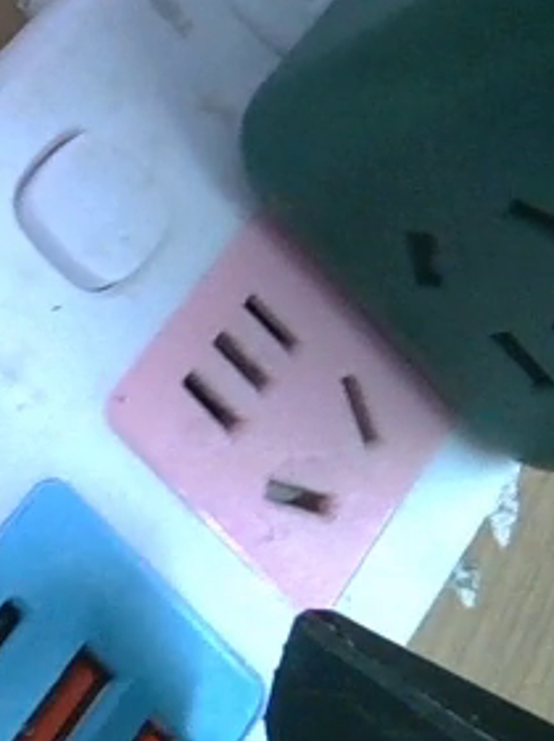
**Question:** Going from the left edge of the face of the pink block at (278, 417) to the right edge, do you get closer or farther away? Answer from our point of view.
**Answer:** Farther away

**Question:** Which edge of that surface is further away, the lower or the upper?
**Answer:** The upper edge

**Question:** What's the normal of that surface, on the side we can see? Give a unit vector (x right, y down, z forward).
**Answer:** (0.63, -0.15, -0.76)

